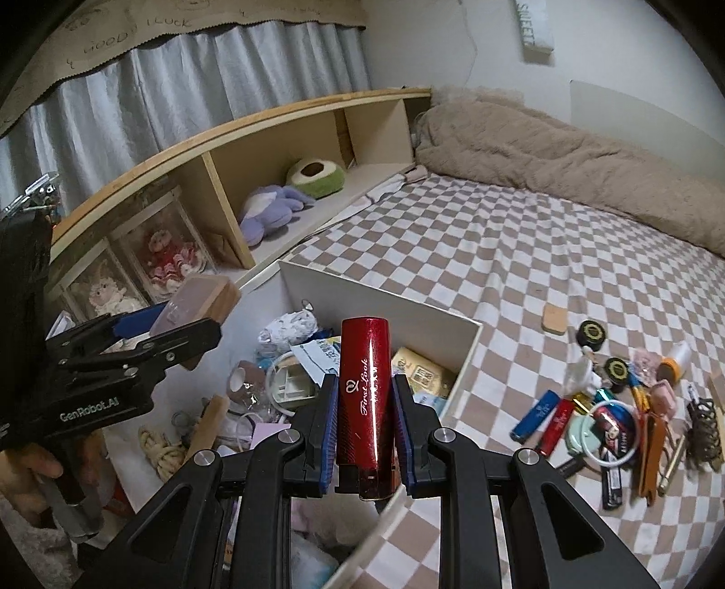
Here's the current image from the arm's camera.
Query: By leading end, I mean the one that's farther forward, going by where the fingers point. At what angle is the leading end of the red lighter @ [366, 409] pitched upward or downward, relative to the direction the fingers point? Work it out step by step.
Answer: Ends: upper [367, 317]; lower [364, 500]
Axis, lower to upper (right, down, forward): [0.02, -0.80, 0.60]
Fingers: [0.01, -0.19, 0.98]
Result: 42° up.
